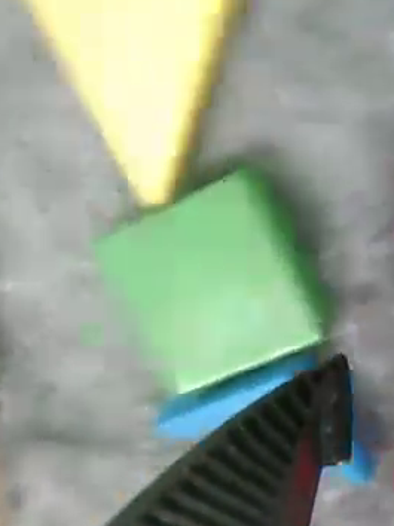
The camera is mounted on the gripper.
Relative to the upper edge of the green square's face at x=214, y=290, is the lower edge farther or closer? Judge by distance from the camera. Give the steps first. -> Normal (right, down, forward): x=-0.37, y=0.28, z=-0.89
Result: Farther.
